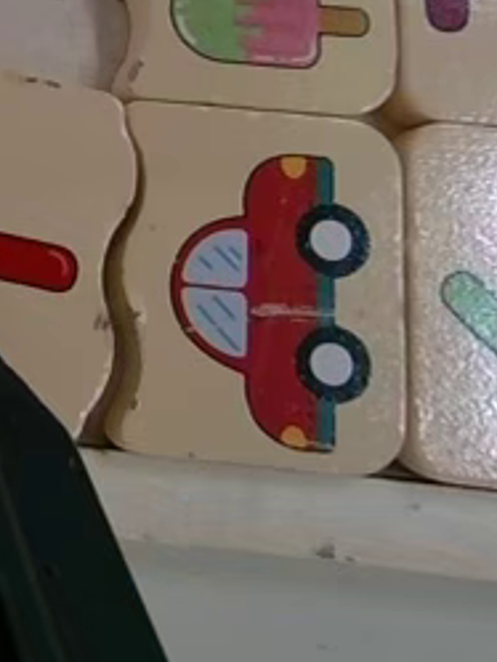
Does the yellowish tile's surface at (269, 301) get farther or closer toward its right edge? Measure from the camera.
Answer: Farther.
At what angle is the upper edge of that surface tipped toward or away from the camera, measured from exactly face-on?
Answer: Away by 4 deg.
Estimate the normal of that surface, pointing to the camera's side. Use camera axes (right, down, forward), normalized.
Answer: (0.42, -0.03, -0.91)
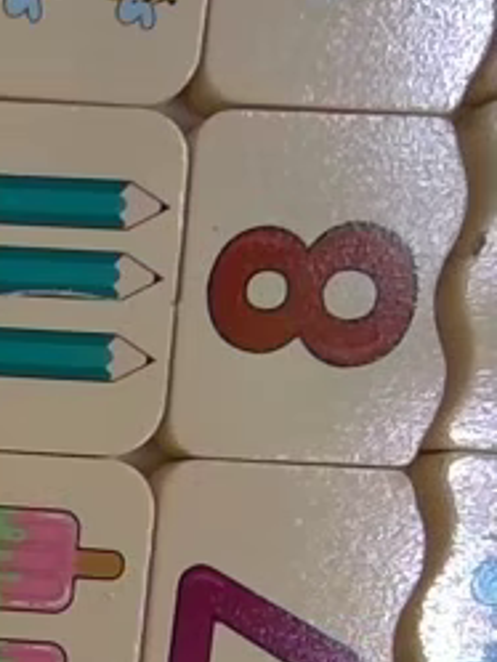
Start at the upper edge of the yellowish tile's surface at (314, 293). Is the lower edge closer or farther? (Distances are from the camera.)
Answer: Closer.
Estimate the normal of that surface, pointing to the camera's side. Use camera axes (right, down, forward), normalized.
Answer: (0.46, -0.14, -0.87)
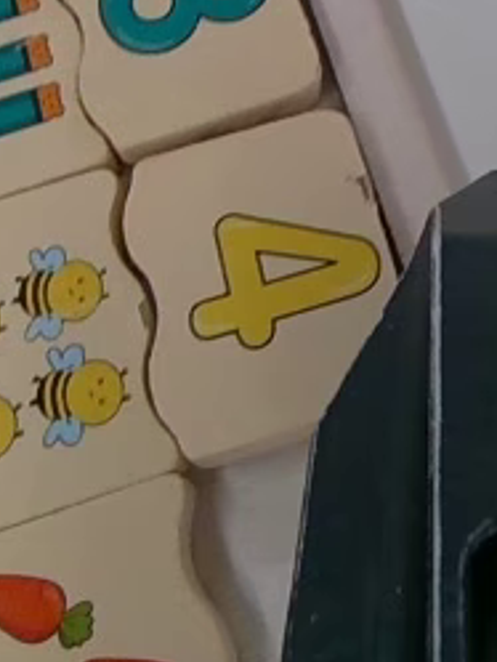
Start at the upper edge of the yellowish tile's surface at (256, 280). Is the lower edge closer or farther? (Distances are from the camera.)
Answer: Closer.
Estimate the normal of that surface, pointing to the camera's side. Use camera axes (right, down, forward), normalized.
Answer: (-0.17, -0.25, -0.95)
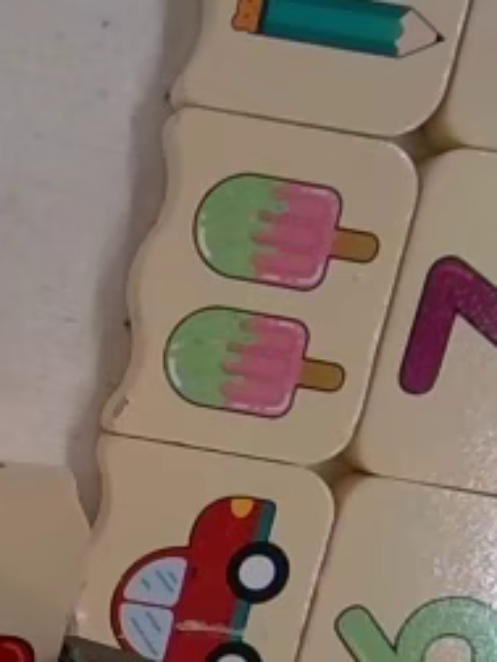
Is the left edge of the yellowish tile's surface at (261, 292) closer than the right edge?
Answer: Yes.
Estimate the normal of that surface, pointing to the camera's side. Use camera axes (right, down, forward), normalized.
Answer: (0.35, -0.01, -0.94)
